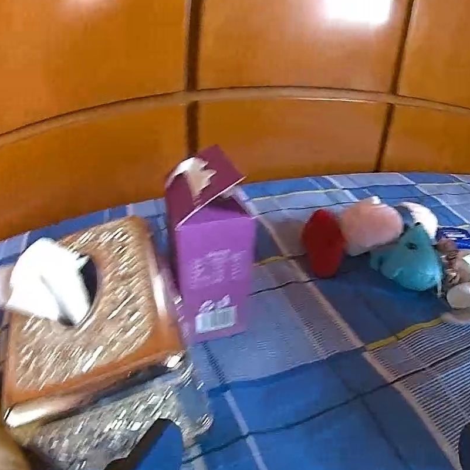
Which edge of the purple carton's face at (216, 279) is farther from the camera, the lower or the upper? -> Lower.
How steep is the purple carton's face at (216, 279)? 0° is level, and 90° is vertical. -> 89 deg.
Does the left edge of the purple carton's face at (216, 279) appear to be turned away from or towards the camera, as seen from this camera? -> Towards.
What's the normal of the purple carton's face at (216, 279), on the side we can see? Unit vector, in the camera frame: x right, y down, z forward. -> x=0.29, y=0.47, z=-0.83
